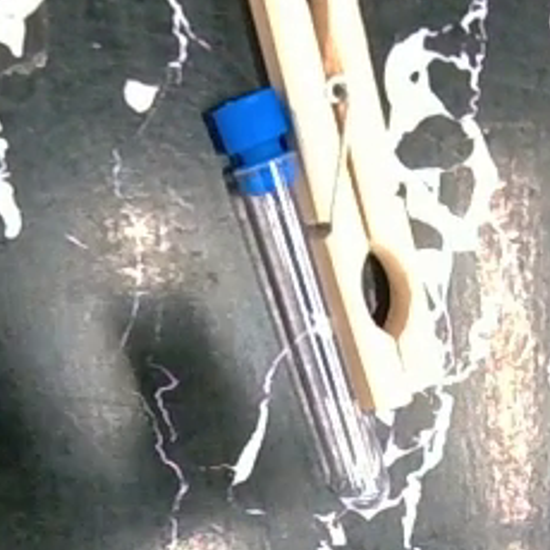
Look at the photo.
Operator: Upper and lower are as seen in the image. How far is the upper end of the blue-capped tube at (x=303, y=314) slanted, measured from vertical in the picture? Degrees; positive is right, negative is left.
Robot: -18
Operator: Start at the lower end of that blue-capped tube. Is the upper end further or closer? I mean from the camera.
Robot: Closer.
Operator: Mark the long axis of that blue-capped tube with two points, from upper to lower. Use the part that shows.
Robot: (x=234, y=99) and (x=364, y=510)
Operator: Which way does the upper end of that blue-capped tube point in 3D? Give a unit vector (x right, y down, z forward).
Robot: (-0.31, -0.93, -0.21)
